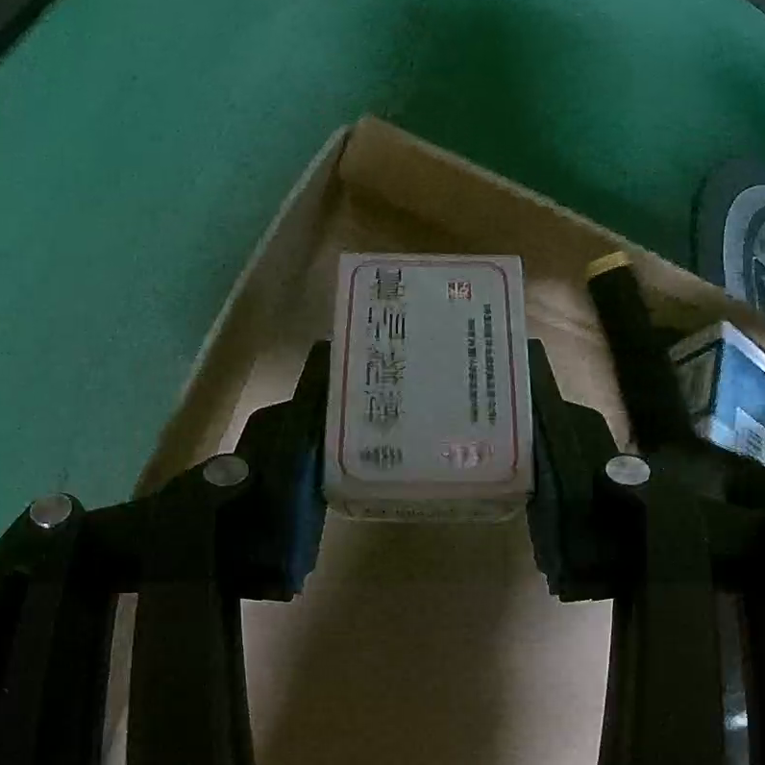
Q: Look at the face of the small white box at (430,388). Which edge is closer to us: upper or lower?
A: Lower.
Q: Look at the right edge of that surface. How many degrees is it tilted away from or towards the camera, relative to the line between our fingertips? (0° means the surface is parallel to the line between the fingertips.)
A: Away by 2°.
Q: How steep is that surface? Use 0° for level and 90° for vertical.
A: 20°.
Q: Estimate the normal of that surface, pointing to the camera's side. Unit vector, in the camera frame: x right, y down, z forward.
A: x=0.00, y=-0.36, z=-0.93
